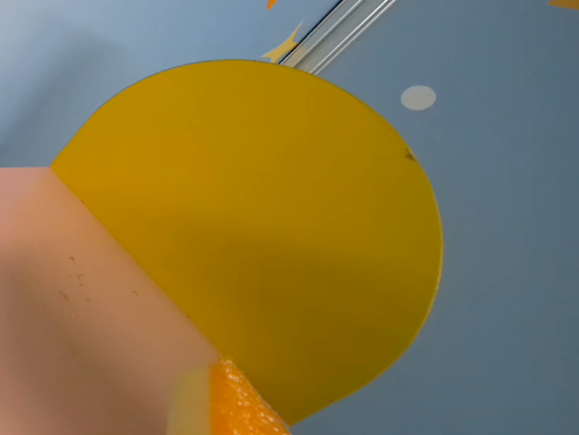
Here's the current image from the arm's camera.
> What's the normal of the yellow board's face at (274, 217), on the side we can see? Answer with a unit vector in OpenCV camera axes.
x=-0.07, y=0.08, z=-0.99
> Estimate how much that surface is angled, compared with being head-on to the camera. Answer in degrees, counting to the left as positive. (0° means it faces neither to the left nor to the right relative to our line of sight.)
5
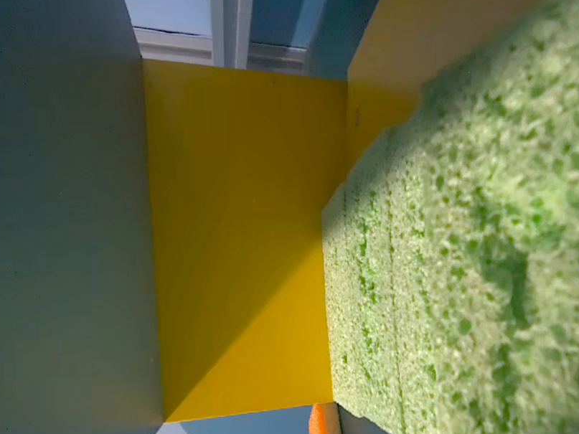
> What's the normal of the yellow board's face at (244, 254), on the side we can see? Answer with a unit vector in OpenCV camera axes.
x=0.12, y=-0.23, z=-0.96
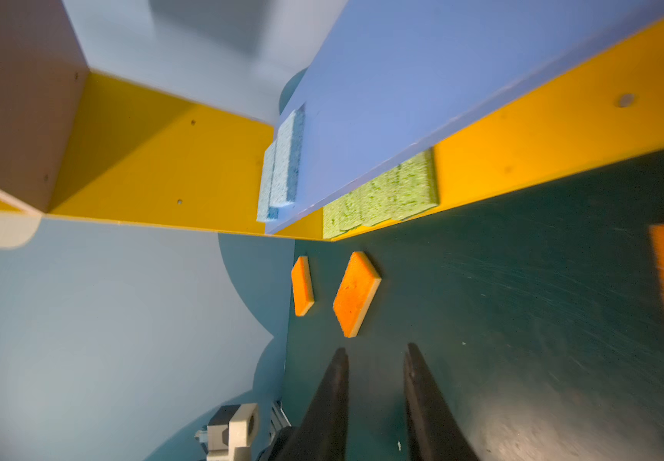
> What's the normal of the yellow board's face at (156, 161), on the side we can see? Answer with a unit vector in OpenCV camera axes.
x=0.47, y=-0.16, z=-0.87
